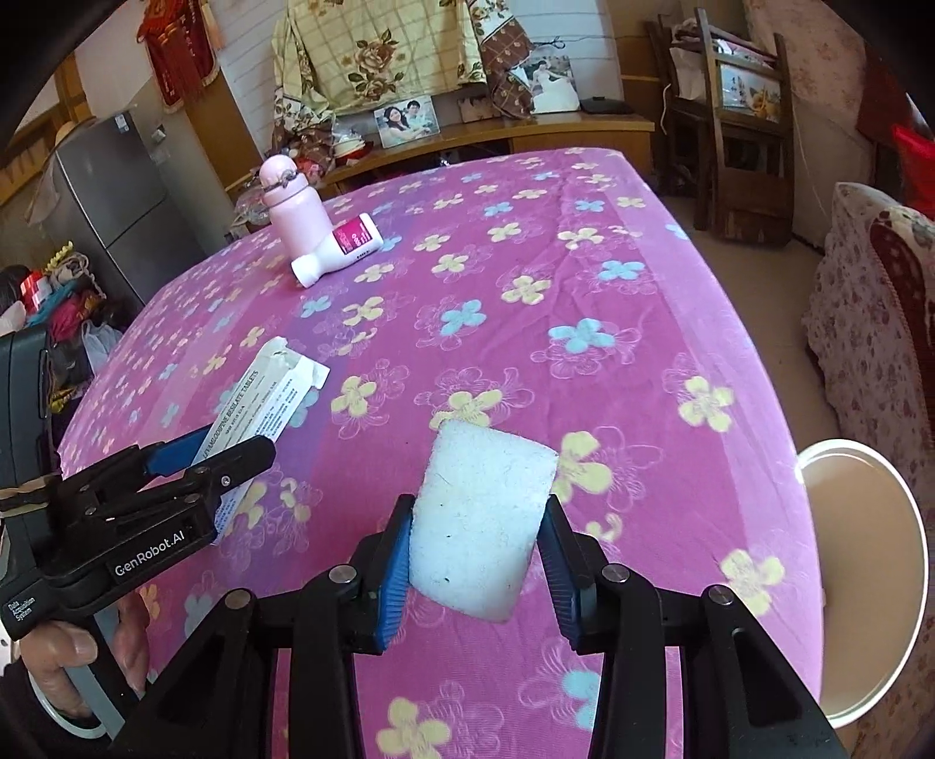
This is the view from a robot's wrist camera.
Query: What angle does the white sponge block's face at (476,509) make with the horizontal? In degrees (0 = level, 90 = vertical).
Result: 14 deg.
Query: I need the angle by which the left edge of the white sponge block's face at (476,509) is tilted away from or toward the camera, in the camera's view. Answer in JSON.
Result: {"direction": "away", "degrees": 8}
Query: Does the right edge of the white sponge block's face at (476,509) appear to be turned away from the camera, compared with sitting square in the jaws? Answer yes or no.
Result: No.
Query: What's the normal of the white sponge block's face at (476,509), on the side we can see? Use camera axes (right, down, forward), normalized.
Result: (-0.16, -0.48, -0.87)
